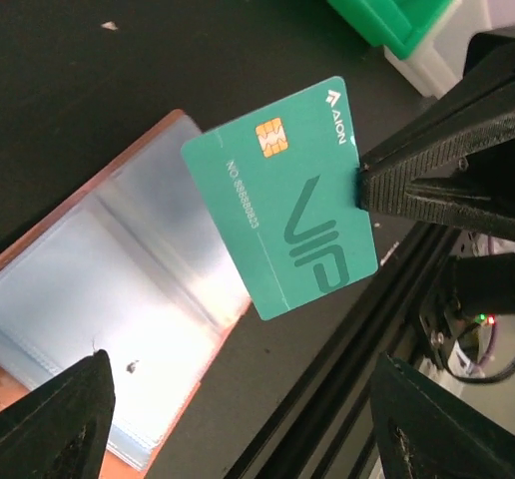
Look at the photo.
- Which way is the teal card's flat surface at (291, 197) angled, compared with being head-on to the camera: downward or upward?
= downward
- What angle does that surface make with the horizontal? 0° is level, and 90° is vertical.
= 50°
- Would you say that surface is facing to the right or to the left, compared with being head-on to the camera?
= to the right
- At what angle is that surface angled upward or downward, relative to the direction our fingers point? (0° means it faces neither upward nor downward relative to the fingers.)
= 6° downward
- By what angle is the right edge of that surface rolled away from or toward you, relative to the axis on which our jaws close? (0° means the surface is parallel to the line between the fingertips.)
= 11° away from me
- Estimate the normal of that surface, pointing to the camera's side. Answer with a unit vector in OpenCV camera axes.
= [0.21, 0.50, -0.84]
